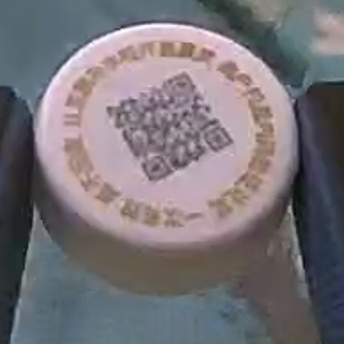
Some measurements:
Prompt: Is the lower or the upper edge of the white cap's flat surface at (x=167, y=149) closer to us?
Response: Lower.

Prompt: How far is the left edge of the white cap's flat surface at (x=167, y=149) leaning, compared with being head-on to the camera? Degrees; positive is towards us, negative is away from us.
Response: 5

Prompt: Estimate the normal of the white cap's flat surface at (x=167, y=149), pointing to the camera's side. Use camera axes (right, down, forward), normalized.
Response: x=0.09, y=-0.38, z=-0.92

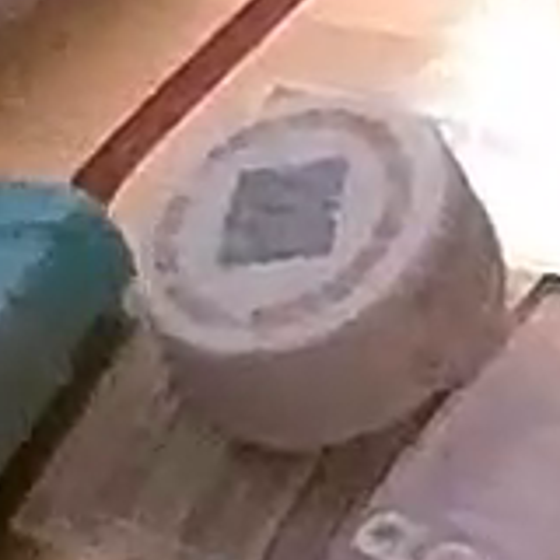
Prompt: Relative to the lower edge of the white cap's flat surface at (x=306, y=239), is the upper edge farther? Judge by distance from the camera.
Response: Yep.

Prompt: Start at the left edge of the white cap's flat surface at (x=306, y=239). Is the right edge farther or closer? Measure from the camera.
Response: Closer.

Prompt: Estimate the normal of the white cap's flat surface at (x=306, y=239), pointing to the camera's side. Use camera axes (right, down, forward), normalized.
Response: x=-0.37, y=-0.58, z=-0.73

